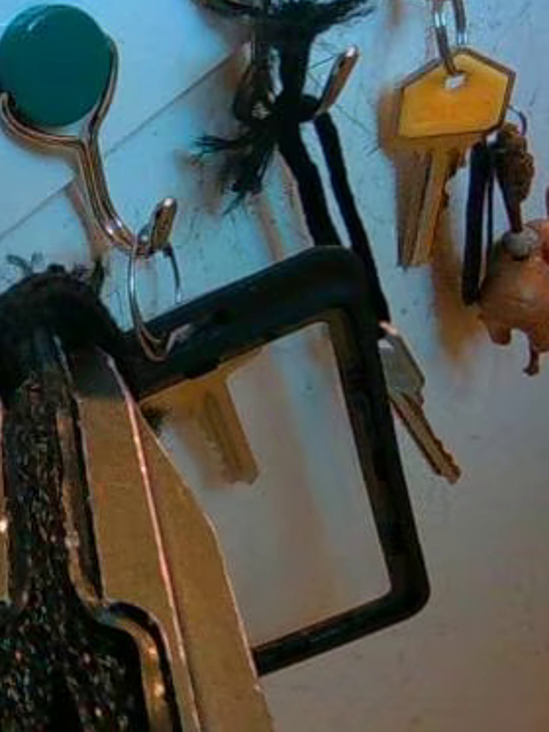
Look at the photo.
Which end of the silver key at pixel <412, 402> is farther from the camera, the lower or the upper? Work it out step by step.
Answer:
Ends: lower <443, 483>; upper <383, 325>
Axis, upper to lower (right, down, forward): x=0.29, y=0.70, z=0.65
Result: lower
